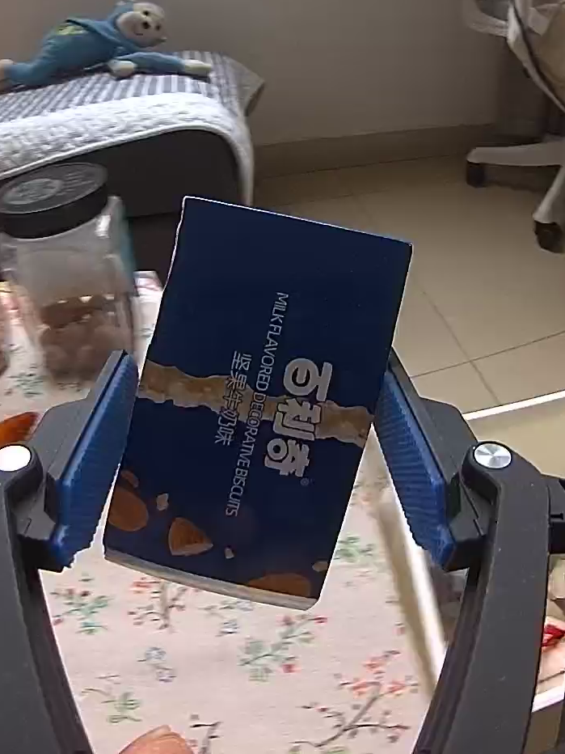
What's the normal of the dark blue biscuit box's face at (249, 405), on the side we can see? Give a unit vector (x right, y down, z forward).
x=0.00, y=0.10, z=-1.00
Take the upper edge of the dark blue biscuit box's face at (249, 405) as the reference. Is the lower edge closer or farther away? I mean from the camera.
farther away
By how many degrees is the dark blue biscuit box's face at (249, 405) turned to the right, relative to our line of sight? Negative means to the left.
-4
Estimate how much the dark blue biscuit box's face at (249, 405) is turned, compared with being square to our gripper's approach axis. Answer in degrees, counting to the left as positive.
5
